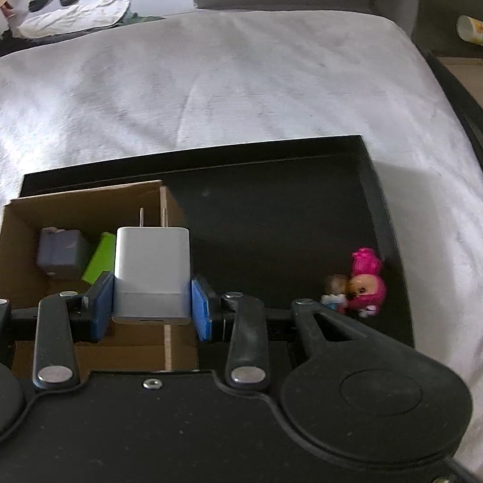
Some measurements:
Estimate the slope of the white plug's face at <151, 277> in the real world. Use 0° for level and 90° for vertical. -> 11 deg
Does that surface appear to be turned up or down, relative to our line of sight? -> up
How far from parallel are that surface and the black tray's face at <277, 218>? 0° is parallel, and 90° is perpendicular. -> 10 deg
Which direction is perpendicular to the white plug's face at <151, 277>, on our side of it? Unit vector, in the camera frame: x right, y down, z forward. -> [0.21, -0.35, -0.91]
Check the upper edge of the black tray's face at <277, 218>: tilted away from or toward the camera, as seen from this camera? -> away
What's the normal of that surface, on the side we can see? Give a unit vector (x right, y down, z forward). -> [0.04, -0.34, -0.94]
